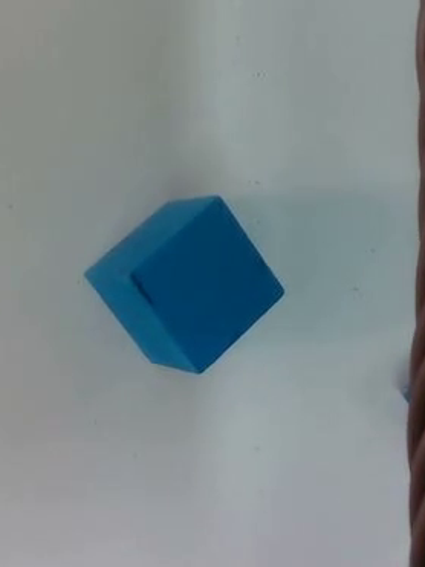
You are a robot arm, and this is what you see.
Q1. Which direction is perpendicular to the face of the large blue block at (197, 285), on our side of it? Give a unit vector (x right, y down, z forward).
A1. [0.43, 0.01, -0.90]

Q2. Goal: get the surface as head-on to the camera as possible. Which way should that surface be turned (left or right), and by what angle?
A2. turn it left by 25°

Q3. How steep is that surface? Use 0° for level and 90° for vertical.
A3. 3°

